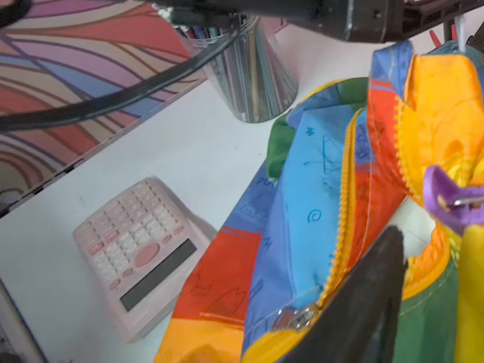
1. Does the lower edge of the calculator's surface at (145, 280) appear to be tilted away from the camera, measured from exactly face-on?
No
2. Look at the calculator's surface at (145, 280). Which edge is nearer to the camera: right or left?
Right
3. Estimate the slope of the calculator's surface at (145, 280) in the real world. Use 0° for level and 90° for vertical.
3°
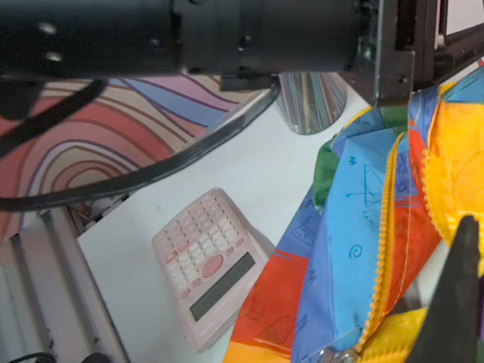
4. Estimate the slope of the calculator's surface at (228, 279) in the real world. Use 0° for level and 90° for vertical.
3°
